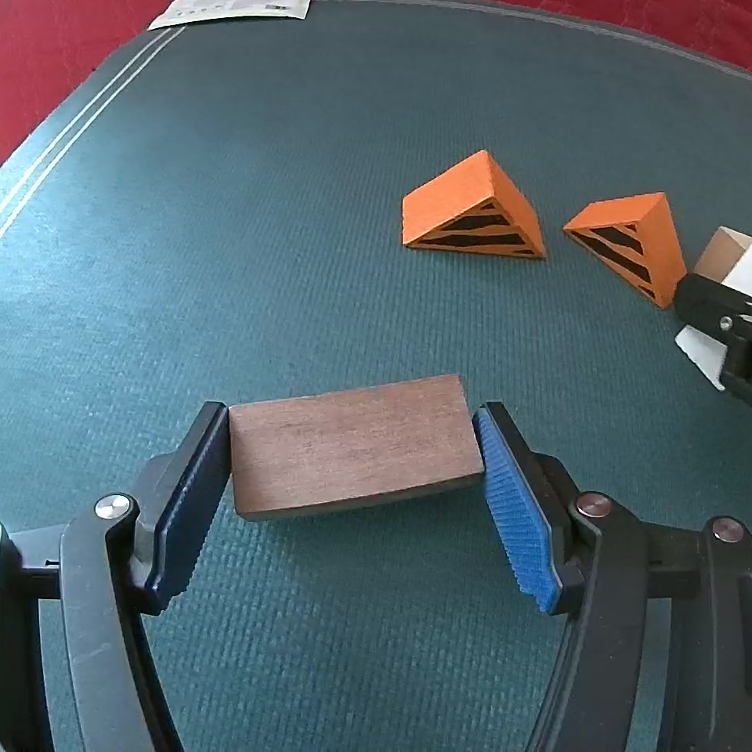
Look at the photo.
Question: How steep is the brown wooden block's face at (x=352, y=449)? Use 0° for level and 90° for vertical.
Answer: 6 degrees

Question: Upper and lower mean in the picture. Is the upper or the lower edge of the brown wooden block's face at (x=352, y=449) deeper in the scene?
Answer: upper

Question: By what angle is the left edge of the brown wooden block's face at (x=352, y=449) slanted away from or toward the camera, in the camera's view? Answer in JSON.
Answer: {"direction": "toward", "degrees": 1}

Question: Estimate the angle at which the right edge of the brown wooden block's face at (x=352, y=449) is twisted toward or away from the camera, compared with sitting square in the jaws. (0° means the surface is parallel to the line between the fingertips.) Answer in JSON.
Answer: {"direction": "none", "degrees": 0}

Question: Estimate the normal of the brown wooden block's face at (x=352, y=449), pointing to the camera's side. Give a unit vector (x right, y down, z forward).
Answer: [0.05, -0.41, -0.91]

